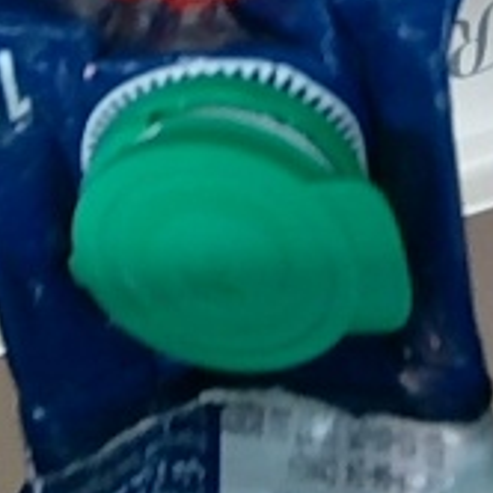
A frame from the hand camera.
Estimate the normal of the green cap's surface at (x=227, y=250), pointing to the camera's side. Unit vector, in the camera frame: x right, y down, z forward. x=-0.11, y=0.62, z=-0.78
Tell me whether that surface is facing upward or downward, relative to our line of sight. down
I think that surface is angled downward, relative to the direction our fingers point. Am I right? yes
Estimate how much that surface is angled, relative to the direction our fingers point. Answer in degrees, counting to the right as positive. -4
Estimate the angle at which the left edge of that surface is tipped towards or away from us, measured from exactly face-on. away by 9°
